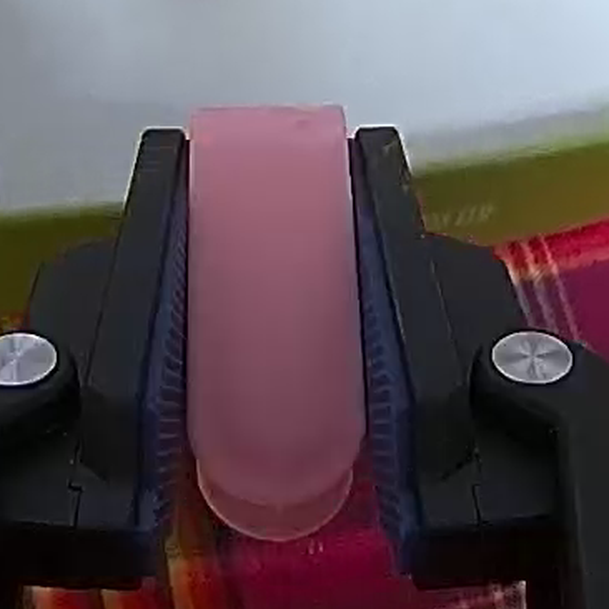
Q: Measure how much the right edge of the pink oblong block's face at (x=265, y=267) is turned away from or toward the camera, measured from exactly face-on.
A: 4° away from the camera.
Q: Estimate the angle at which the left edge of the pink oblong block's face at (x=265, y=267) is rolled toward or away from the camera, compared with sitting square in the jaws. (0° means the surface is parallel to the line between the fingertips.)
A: 3° toward the camera.
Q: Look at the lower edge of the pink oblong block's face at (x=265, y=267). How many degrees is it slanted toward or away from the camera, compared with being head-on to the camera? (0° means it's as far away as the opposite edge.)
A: 22° toward the camera.
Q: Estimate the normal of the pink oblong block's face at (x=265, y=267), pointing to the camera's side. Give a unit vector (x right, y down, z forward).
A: [0.10, -0.34, -0.94]
